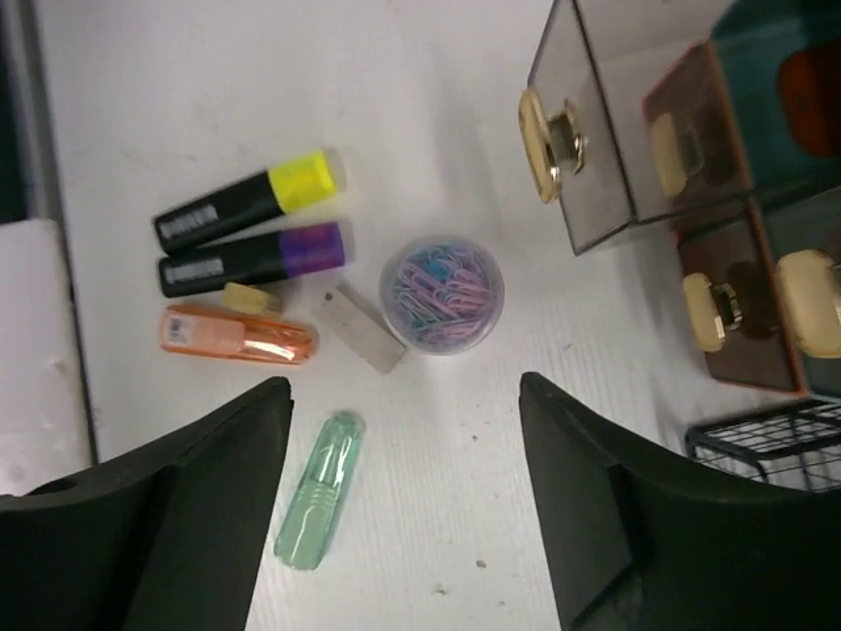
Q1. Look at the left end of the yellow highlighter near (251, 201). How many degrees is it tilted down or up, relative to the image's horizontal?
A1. 21 degrees down

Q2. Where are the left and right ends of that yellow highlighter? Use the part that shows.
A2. (156, 239) and (340, 167)

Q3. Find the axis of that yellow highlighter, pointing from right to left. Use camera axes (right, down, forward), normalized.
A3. (-0.94, 0.35, 0.04)

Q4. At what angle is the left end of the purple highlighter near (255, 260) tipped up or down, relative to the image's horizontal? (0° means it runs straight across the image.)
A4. 11 degrees down

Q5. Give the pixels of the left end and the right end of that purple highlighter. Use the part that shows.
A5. (158, 278) and (344, 243)

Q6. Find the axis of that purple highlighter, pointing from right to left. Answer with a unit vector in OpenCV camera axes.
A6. (-0.98, 0.17, 0.05)

